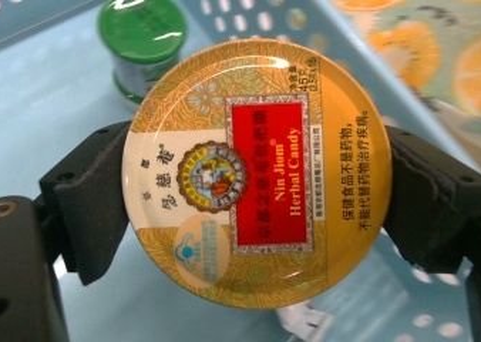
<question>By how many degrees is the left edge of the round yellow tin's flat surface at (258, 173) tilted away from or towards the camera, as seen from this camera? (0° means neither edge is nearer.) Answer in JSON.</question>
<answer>{"direction": "towards", "degrees": 5}</answer>
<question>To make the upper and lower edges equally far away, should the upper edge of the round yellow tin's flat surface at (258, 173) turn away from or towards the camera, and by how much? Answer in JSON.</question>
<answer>{"turn": "none", "degrees": 0}</answer>
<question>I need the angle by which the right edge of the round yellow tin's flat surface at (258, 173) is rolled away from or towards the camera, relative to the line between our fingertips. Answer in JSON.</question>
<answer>{"direction": "none", "degrees": 0}</answer>
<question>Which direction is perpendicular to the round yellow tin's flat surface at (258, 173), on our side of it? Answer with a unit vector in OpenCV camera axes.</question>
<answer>[0.03, 0.00, -1.00]</answer>
